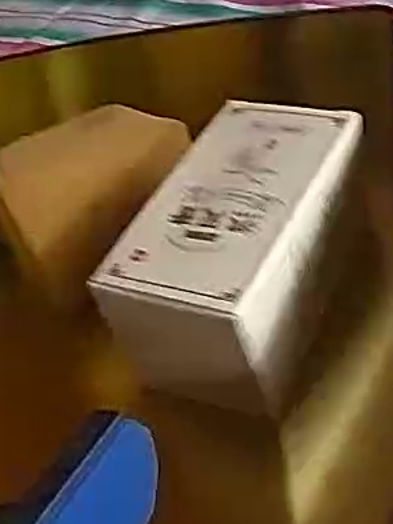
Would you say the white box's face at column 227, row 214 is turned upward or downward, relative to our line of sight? Upward
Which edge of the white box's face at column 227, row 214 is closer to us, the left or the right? The right edge
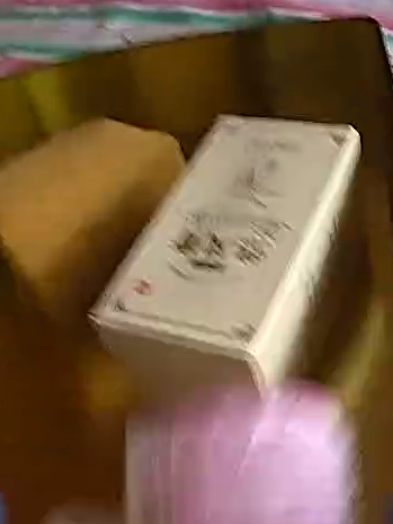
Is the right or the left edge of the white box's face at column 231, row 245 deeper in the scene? The left edge
